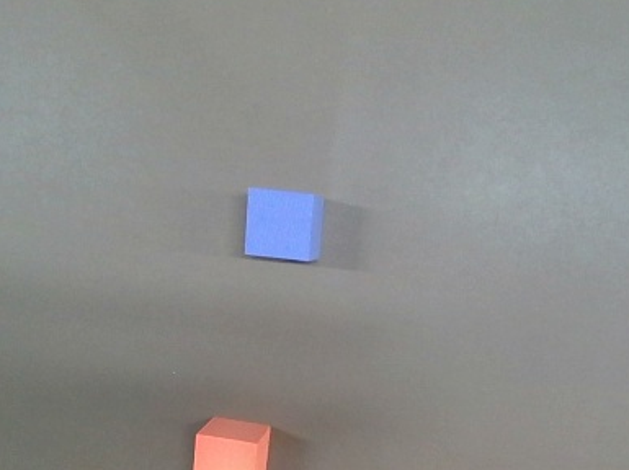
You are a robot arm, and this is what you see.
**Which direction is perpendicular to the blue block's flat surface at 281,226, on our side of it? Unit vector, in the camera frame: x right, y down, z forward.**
[-0.17, 0.09, -0.98]

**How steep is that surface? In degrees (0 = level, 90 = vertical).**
3°

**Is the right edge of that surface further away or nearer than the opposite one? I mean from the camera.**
nearer

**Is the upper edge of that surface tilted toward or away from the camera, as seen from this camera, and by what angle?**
4° toward

